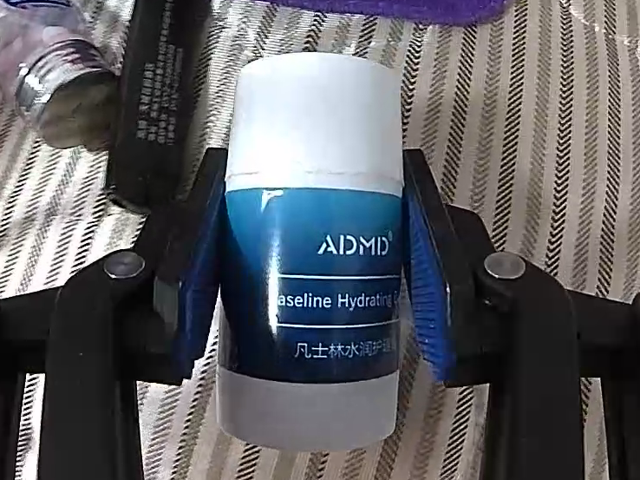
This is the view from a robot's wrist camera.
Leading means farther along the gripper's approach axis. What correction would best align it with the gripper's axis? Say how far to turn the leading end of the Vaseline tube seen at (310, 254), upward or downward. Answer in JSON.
{"turn": "down", "degrees": 49}
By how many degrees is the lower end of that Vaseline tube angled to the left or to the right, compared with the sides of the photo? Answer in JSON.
{"direction": "left", "degrees": 5}
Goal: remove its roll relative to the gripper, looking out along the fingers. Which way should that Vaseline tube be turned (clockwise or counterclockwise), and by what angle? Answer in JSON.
{"turn": "CCW", "degrees": 6}
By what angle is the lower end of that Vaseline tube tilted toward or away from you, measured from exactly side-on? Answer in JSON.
{"direction": "toward", "degrees": 1}
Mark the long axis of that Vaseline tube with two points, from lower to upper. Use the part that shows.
(293, 452) and (326, 53)
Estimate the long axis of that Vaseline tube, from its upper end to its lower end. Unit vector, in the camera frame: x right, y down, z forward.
[-0.08, 1.00, -0.05]
